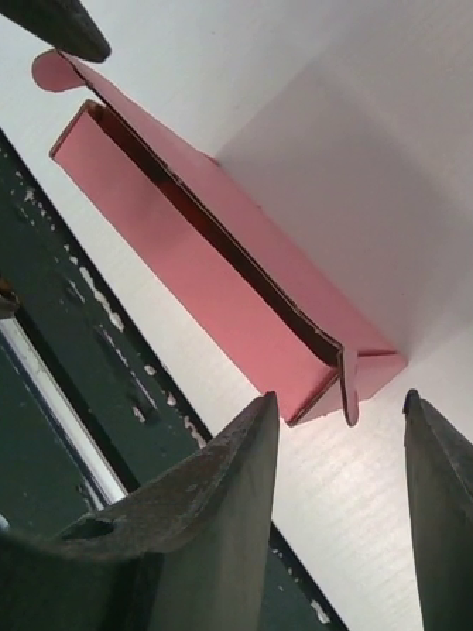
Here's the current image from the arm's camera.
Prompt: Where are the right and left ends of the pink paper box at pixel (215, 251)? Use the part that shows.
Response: (371, 407) and (29, 65)

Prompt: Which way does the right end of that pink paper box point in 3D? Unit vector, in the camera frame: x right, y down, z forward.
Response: x=0.67, y=0.69, z=-0.26

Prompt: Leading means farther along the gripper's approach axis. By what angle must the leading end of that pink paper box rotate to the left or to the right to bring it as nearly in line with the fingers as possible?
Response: turn it 49° right

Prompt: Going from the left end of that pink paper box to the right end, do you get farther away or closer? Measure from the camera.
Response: closer

